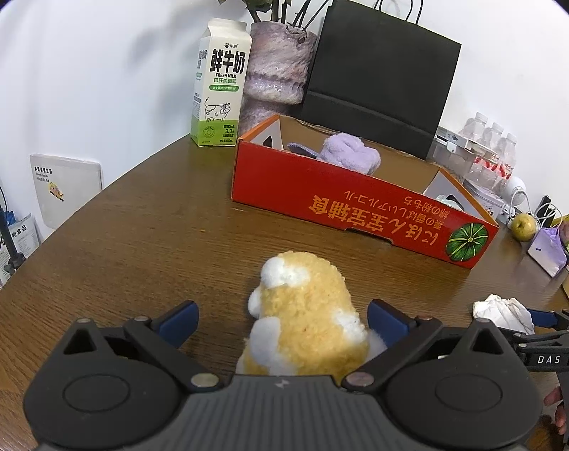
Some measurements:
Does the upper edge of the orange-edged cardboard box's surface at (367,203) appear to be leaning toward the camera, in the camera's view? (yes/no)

Yes.

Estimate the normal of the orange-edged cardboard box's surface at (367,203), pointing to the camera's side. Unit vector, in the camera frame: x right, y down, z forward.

(-0.16, 0.54, -0.82)

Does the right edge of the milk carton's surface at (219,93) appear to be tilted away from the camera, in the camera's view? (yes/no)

Yes.

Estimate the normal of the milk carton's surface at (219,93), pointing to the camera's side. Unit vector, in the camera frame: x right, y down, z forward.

(0.48, 0.55, -0.68)

